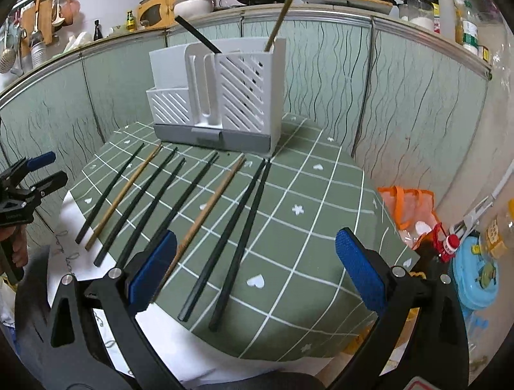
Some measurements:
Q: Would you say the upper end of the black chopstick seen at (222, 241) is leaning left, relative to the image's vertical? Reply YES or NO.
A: NO
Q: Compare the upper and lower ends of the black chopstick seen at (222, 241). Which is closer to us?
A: the lower end
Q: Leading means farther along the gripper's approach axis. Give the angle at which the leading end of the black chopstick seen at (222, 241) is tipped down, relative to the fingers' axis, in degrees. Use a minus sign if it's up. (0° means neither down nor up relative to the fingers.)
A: -26
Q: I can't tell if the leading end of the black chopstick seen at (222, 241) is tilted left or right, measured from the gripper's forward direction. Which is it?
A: right
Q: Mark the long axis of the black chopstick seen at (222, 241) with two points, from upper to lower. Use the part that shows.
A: (265, 159) and (180, 321)
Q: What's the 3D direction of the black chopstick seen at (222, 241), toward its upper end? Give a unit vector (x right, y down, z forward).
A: x=0.32, y=-0.68, z=0.66
